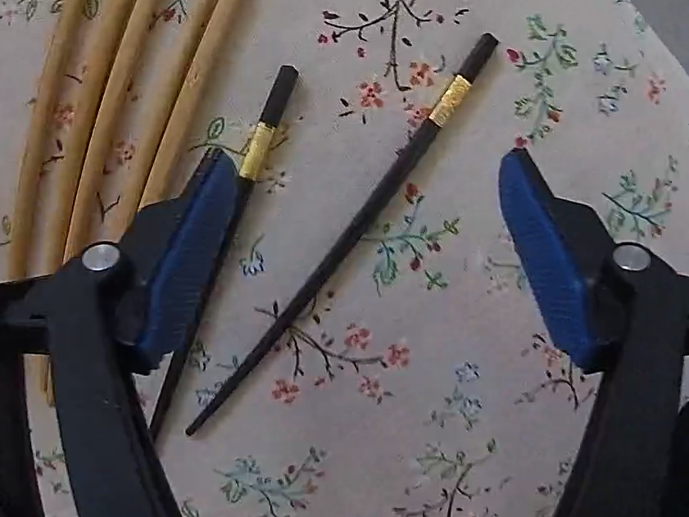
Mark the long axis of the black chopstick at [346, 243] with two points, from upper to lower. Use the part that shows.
[492, 36] and [187, 434]
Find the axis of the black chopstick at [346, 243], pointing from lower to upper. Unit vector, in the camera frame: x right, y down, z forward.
(0.59, -0.80, -0.13)
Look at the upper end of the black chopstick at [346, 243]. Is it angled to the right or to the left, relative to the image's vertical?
To the right.
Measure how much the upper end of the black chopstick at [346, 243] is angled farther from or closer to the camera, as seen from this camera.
Closer to the camera by 8 degrees.
